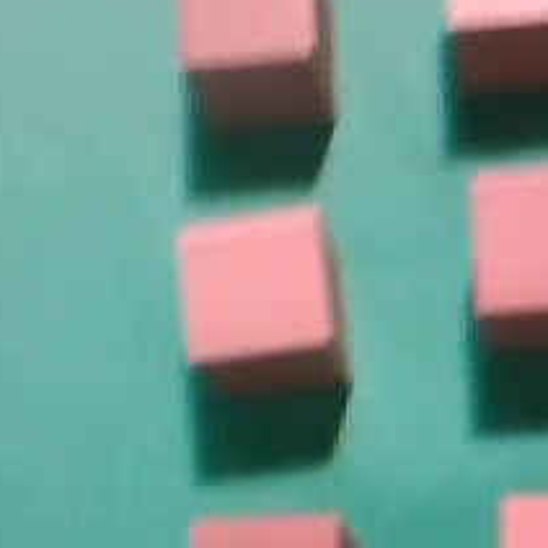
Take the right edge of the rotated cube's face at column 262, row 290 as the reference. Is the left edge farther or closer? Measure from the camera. farther
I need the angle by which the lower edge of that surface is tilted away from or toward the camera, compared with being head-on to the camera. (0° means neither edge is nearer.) toward by 19°
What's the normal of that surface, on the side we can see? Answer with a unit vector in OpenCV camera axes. [-0.24, -0.32, -0.91]
